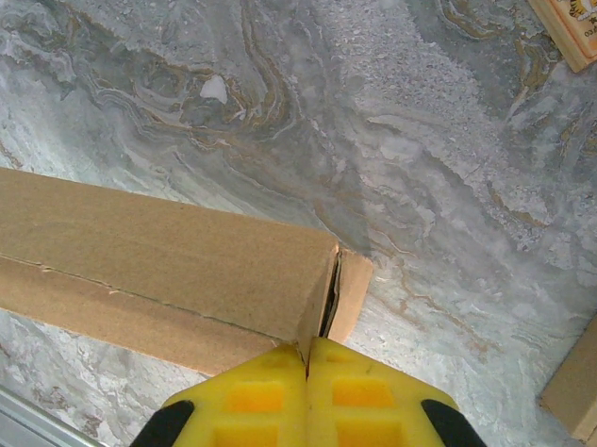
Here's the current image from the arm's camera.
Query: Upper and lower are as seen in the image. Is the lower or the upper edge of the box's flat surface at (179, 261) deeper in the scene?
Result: upper
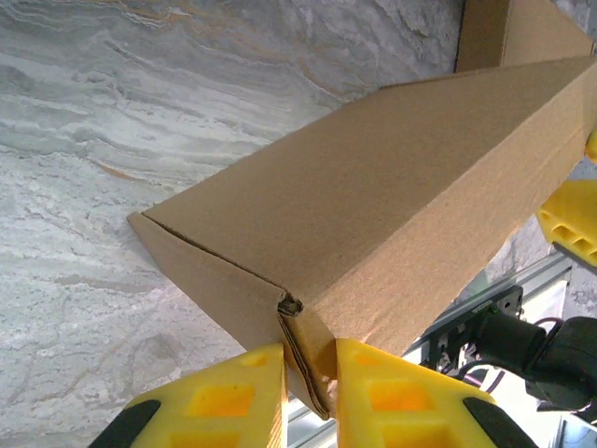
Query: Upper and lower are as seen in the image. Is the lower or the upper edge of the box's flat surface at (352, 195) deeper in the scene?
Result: upper
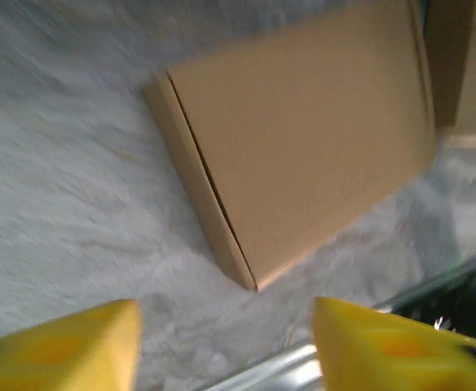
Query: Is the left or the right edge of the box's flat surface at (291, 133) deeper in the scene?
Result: right
